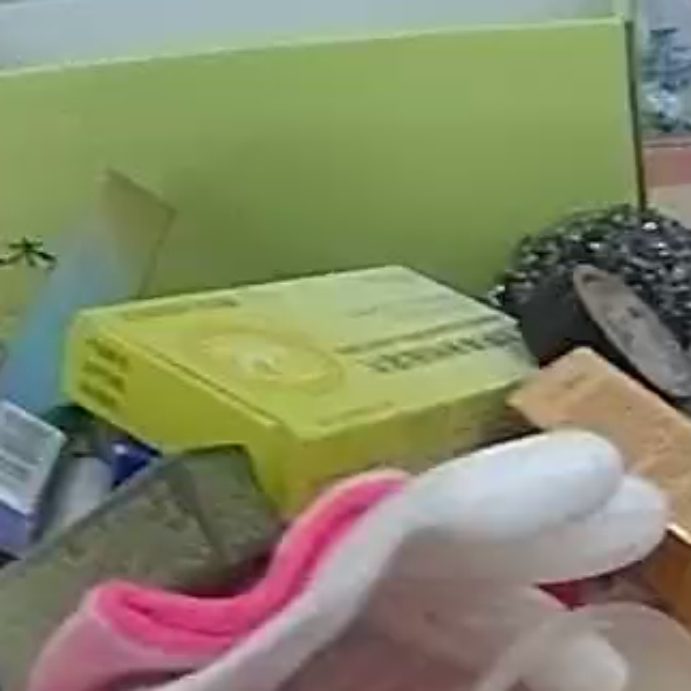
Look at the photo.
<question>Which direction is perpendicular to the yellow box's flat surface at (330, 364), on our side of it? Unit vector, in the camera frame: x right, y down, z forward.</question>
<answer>[0.24, -0.91, -0.35]</answer>
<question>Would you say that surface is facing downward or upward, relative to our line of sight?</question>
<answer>up</answer>
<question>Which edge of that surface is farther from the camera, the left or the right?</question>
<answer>right</answer>
